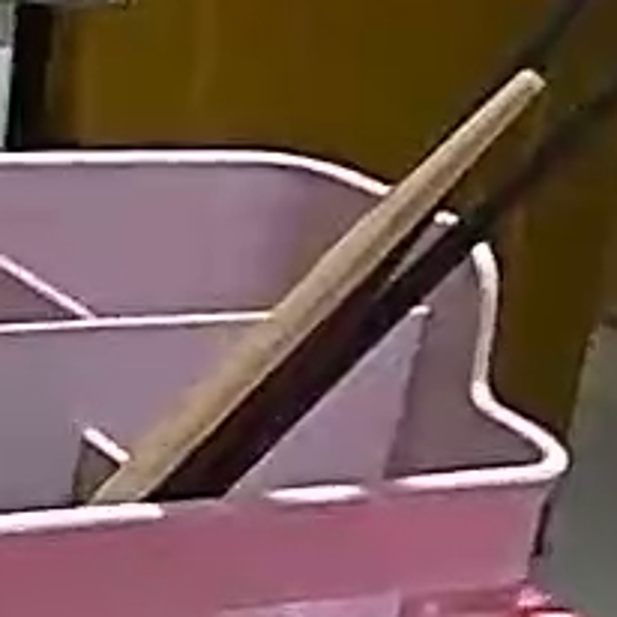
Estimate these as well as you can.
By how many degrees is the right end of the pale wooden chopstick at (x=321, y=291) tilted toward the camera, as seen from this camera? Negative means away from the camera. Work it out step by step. Ends: right (x=541, y=76); left (x=101, y=509)
Axis, left to right (right, down, forward): (0.69, -0.69, -0.22)
Result: 12
